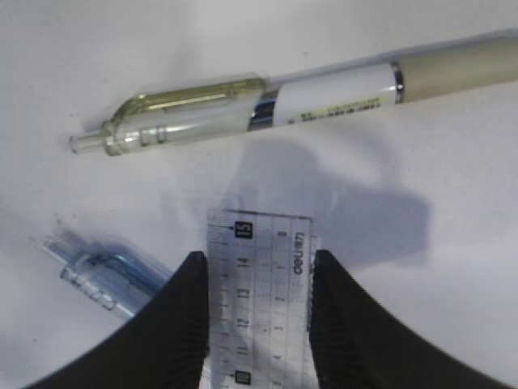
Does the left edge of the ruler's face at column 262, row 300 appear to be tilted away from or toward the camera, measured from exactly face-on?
Away.

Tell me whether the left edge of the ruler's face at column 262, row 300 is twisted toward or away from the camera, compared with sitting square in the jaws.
Away.

